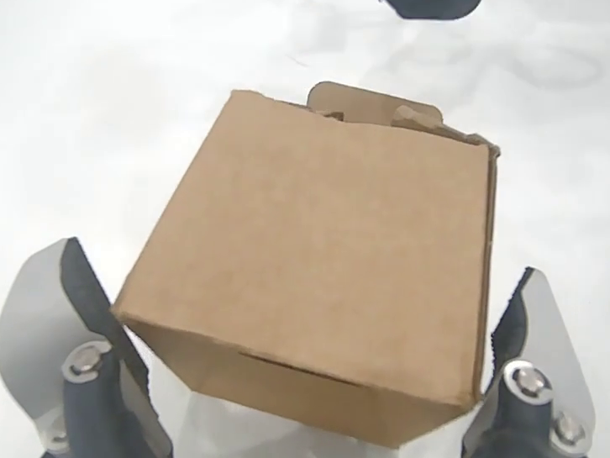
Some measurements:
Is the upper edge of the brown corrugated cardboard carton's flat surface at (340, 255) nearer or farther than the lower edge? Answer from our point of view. farther
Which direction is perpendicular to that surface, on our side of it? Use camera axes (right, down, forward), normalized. (0.02, -0.59, -0.81)
